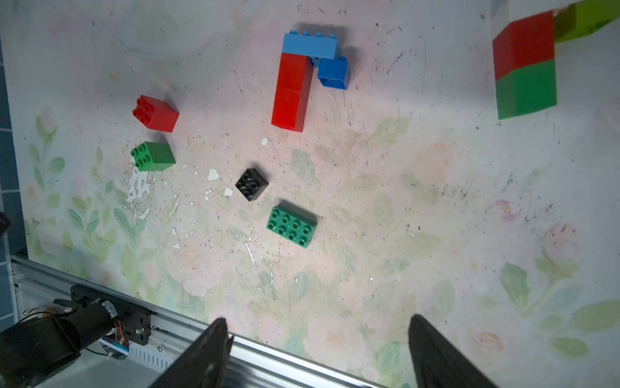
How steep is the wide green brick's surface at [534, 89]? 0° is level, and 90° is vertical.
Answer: 2 deg
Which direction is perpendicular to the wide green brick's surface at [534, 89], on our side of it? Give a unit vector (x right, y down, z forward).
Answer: x=-0.29, y=0.12, z=-0.95
